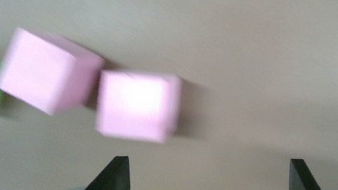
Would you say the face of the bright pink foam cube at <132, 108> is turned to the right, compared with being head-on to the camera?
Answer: No.
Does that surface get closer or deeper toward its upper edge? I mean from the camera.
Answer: Closer.
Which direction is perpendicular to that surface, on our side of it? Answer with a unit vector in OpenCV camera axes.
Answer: (-0.21, 0.10, -0.97)
